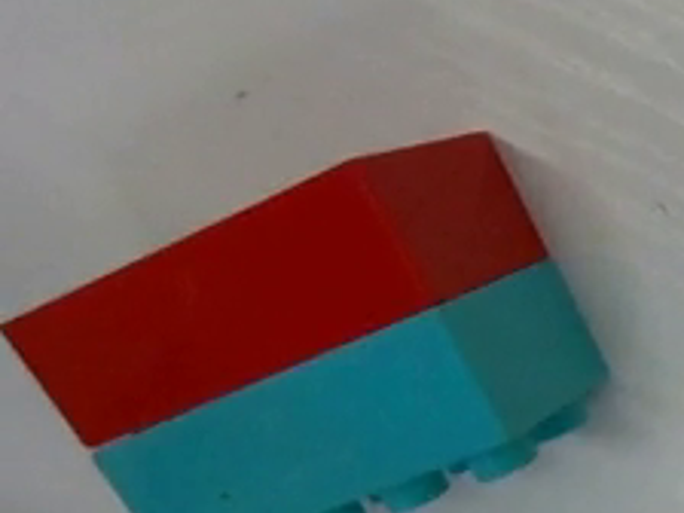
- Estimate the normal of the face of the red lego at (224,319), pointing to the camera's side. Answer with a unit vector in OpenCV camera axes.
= (-0.58, 0.19, -0.79)
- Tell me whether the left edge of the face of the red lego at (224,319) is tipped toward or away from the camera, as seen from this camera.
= away
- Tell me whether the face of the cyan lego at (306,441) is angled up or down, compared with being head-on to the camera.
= down
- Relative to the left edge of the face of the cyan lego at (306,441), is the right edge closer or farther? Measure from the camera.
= closer
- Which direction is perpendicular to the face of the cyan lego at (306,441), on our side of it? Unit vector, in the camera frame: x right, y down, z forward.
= (-0.56, 0.23, -0.79)
